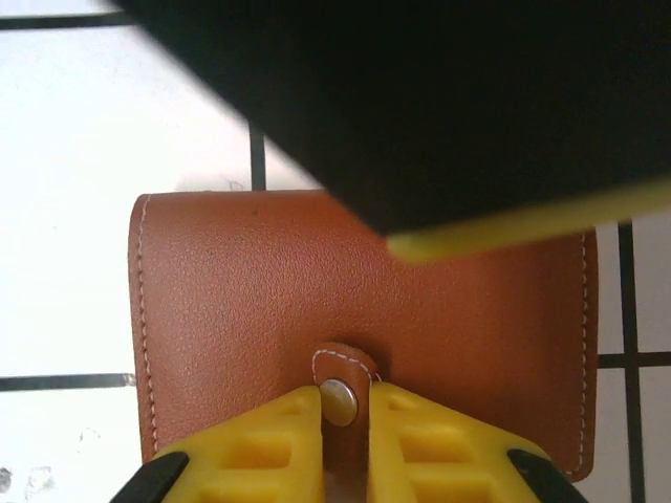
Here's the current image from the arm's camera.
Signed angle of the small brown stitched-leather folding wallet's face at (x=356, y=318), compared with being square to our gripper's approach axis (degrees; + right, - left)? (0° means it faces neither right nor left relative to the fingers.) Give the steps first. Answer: Normal (right, down, forward): (-0.04, 0.01, -1.00)
Fingers: (0.00, -0.44, 0.90)
Result: -2
